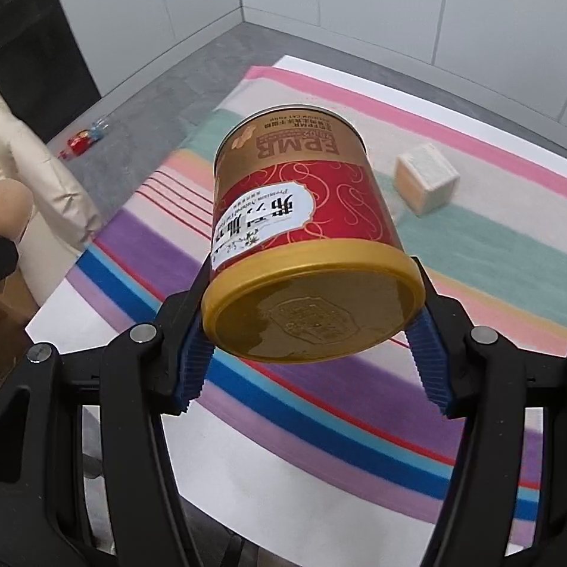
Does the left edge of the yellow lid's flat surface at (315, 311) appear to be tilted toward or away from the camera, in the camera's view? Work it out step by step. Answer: Normal (right, down, forward): x=0.10, y=0.83, z=-0.55
Result: toward
